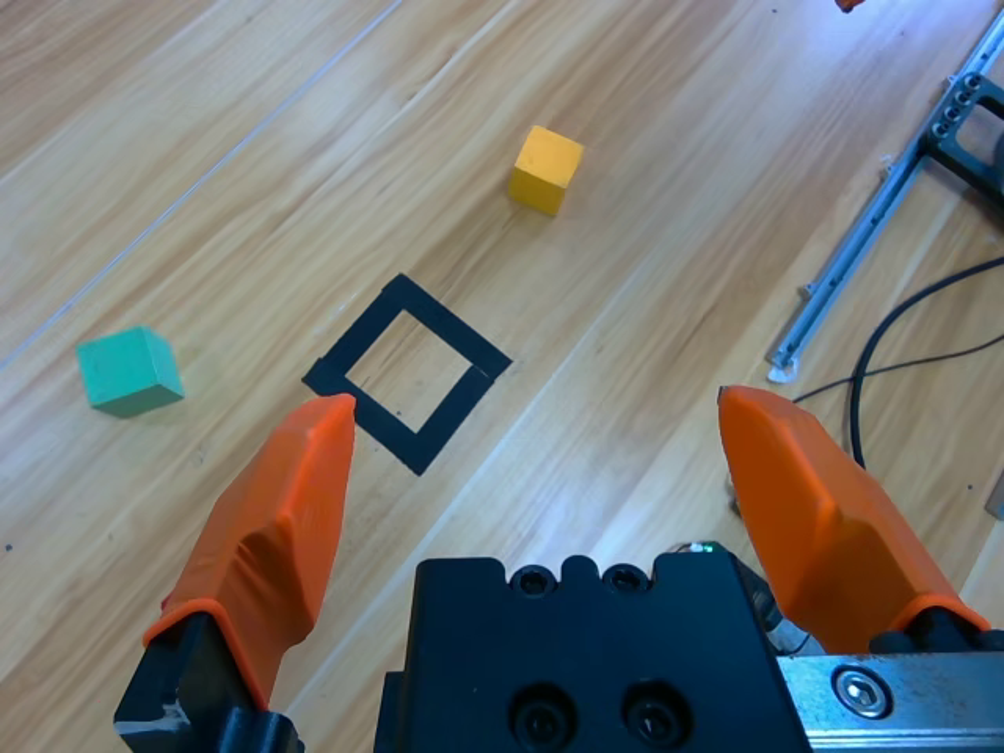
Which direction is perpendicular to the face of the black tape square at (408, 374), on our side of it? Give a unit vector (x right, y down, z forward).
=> (0.10, -0.24, -0.96)
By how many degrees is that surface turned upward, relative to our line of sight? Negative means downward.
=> 14
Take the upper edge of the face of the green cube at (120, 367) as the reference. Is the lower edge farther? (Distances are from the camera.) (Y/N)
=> N
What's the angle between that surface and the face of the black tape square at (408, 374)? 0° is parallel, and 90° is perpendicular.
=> 0 degrees
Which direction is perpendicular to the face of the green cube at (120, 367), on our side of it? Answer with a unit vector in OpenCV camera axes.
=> (0.10, -0.24, -0.96)
